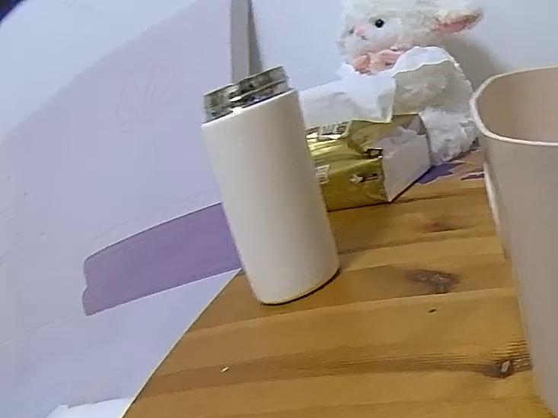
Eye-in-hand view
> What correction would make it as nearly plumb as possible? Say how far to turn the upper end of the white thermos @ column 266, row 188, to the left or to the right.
Turn it 1° right.
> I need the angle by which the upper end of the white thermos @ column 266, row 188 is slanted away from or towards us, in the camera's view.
14° towards.
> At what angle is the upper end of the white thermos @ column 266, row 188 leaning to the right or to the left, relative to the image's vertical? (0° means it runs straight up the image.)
16° left.
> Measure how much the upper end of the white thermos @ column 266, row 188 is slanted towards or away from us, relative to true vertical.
2° towards.
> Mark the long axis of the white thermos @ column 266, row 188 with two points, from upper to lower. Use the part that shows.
column 238, row 79 and column 302, row 297
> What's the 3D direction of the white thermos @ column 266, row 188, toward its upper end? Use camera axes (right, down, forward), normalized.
[-0.33, -0.90, -0.27]
